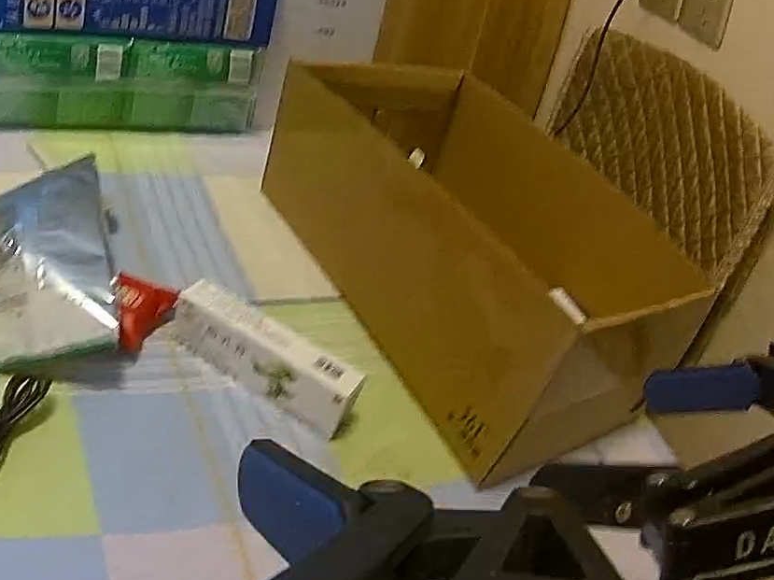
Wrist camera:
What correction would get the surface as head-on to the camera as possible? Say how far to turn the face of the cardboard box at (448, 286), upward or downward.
Turn it up by 10 degrees
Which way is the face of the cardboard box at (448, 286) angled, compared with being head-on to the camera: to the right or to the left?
Left
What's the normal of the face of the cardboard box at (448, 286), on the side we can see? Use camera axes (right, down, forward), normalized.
[-0.78, 0.12, -0.62]
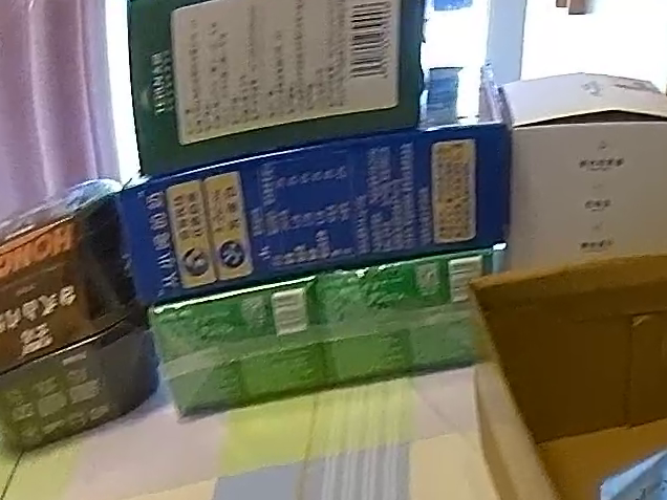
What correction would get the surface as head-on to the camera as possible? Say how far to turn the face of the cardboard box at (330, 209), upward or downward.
Turn it up by 20 degrees
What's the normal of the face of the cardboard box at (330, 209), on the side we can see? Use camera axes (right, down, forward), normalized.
[-0.07, 0.40, -0.92]
